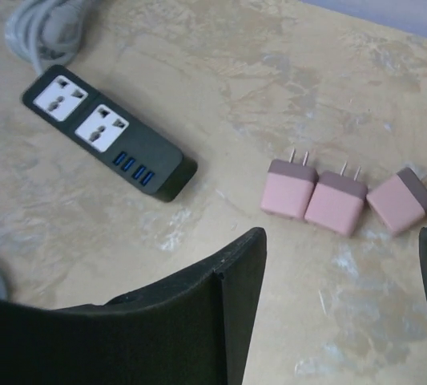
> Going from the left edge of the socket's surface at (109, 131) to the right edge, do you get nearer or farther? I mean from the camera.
nearer
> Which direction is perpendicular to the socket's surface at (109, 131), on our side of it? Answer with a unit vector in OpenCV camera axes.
(-0.33, -0.21, -0.92)
